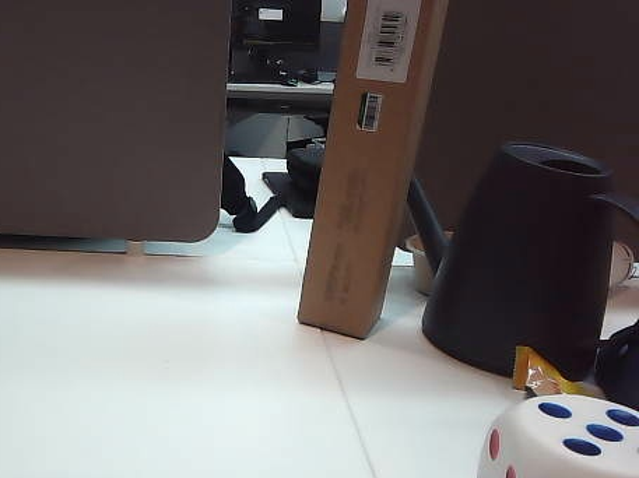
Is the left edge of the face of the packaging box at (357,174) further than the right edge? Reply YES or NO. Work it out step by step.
Normal (right, down, forward): (-0.36, 0.20, -0.91)
Result: YES
